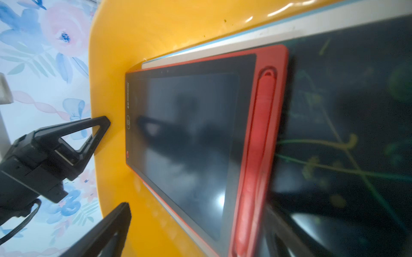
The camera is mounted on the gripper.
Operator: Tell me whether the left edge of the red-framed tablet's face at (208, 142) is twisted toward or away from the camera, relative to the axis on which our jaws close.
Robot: Away from the camera.
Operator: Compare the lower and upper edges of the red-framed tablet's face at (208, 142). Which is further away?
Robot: The lower edge.
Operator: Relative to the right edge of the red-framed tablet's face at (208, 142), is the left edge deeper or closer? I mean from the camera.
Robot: Deeper.
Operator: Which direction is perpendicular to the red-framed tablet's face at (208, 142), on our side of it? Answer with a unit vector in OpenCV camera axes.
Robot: x=-0.68, y=0.07, z=-0.73
